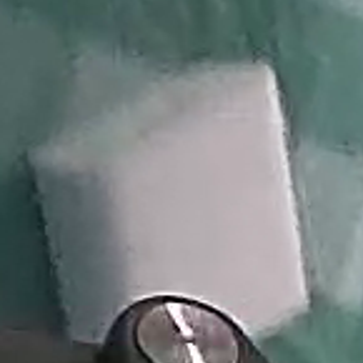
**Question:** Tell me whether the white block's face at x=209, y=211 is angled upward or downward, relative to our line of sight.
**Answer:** Down.

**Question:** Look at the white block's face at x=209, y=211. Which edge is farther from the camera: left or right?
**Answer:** Right.

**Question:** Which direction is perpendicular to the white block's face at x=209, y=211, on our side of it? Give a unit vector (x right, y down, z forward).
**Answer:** [0.58, 0.13, -0.80]

